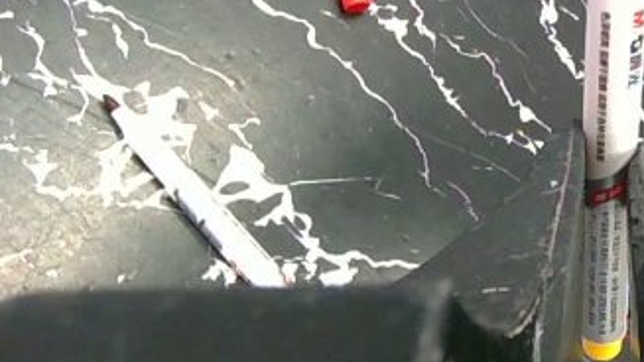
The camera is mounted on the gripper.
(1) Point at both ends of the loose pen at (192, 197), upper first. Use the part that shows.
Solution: (104, 95) and (275, 293)
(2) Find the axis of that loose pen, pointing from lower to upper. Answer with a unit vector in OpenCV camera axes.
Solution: [-0.64, -0.77, 0.08]
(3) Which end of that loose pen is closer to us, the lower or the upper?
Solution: The lower end.
